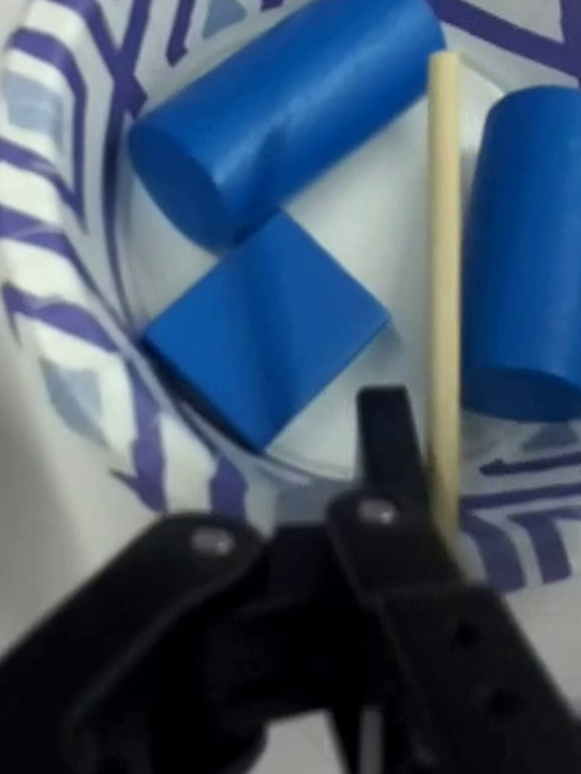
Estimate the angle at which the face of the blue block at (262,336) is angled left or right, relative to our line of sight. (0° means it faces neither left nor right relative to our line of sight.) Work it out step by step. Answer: Normal (right, down, forward): x=0.23, y=-0.22, z=-0.95
Result: right by 12 degrees
